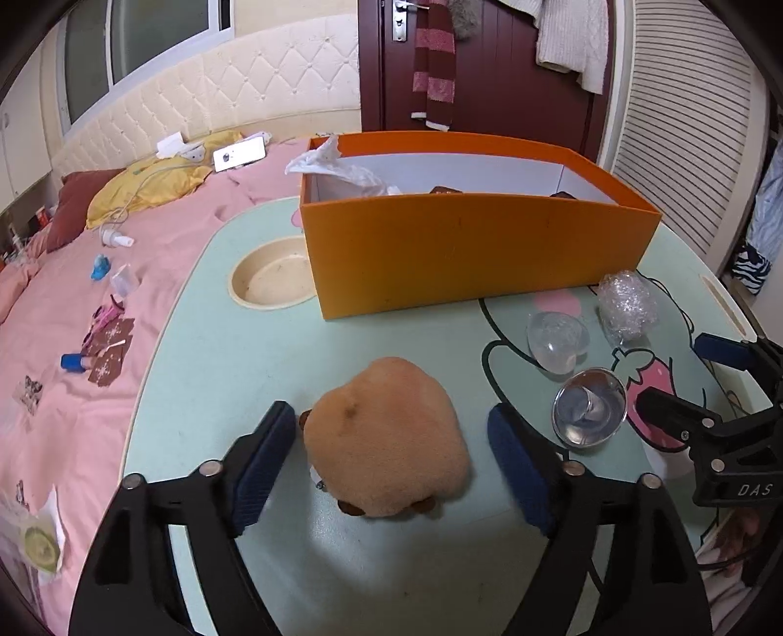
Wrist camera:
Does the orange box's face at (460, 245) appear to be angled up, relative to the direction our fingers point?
No
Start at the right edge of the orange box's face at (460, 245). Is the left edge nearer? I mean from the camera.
Yes
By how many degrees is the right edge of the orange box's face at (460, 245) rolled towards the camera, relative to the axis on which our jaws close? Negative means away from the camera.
-11
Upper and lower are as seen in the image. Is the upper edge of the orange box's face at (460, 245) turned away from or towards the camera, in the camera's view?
Towards the camera
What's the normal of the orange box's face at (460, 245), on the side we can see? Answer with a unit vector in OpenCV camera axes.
(0.20, 0.75, -0.64)
